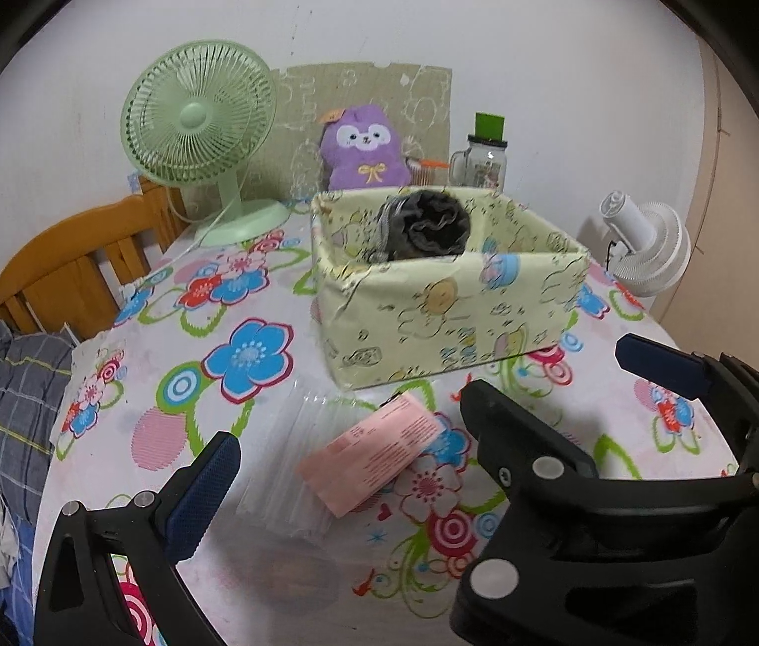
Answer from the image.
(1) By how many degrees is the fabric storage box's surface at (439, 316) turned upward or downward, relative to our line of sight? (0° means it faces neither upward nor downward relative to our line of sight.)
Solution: Down by 43°
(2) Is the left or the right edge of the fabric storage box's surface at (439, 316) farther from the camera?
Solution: Right
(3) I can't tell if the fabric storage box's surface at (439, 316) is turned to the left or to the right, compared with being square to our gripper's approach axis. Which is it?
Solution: Right
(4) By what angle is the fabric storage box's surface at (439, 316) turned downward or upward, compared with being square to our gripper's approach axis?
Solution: Down by 30°
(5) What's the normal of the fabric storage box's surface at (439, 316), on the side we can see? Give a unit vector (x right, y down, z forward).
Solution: (0.25, 0.64, -0.72)
